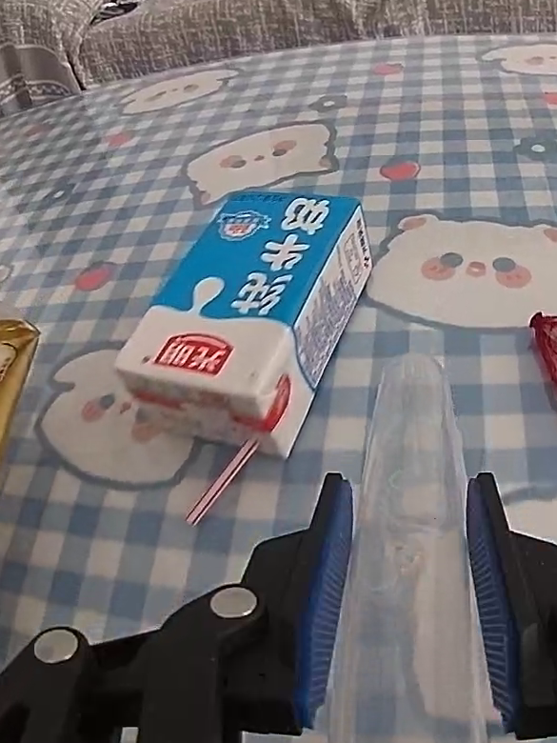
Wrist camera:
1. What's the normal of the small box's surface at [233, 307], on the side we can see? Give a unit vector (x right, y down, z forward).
(-0.25, -0.61, -0.75)
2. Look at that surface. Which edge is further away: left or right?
the left edge
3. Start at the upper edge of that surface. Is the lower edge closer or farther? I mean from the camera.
closer
